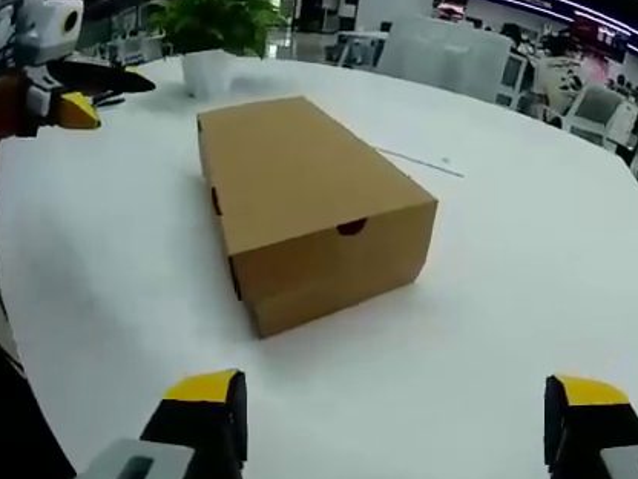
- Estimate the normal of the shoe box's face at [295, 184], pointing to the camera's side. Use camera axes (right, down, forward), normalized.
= [-0.01, -0.76, -0.65]
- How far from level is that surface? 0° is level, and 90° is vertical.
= 1°.
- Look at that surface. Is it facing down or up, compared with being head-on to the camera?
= Up.
